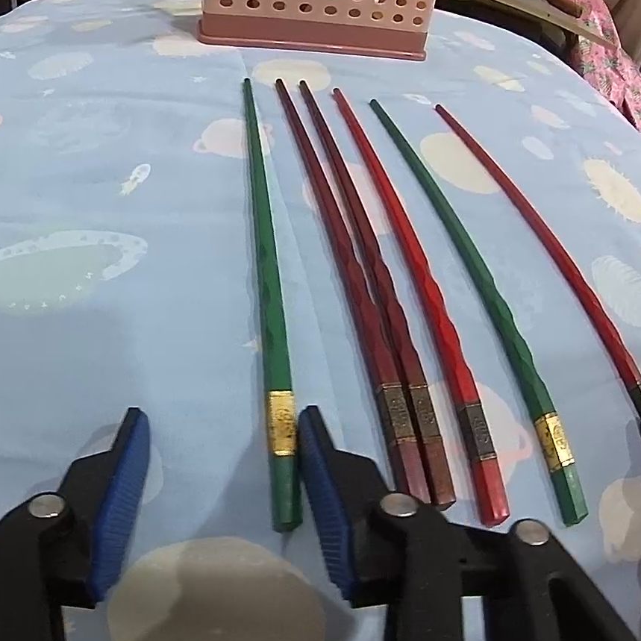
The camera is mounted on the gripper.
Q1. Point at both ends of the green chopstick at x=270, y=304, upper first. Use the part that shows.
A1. x=245, y=78 and x=287, y=531

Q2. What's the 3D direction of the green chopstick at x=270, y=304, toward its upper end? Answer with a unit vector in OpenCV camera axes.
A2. [-0.14, -0.82, 0.55]

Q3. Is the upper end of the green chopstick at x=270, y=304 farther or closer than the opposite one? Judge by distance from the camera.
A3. farther

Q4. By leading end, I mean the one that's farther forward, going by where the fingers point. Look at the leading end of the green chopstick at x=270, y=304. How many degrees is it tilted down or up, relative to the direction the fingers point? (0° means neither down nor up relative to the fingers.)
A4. 37° up

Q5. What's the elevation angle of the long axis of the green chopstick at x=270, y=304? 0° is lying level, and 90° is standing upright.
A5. 0°

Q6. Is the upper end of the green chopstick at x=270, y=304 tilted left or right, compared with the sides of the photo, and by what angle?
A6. 5° left

